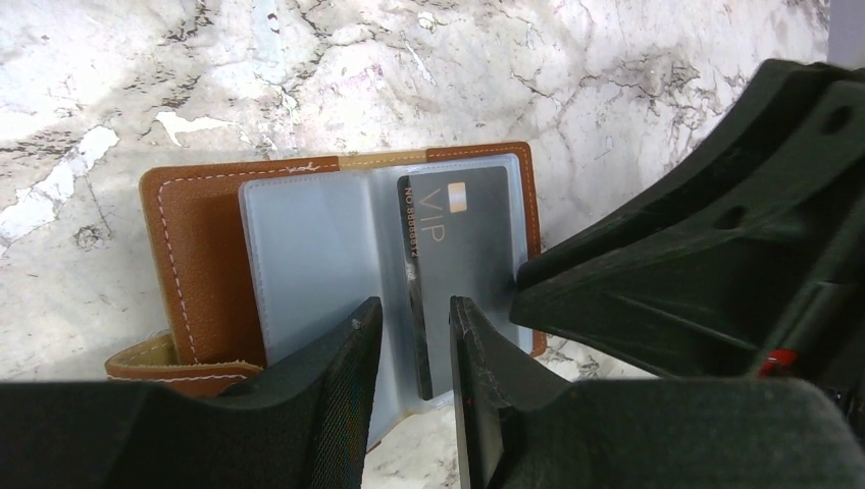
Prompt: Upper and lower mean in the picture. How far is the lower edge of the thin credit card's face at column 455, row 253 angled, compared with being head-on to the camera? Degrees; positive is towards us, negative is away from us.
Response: -8

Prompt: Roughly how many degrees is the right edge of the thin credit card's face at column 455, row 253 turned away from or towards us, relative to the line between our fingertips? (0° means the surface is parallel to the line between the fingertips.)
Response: 40° away

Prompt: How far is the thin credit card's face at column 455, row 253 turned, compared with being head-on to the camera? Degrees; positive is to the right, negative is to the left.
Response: 43

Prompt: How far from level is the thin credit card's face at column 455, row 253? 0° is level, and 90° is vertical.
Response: 5°

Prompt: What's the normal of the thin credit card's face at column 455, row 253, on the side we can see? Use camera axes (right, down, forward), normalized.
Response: x=0.64, y=0.09, z=-0.76

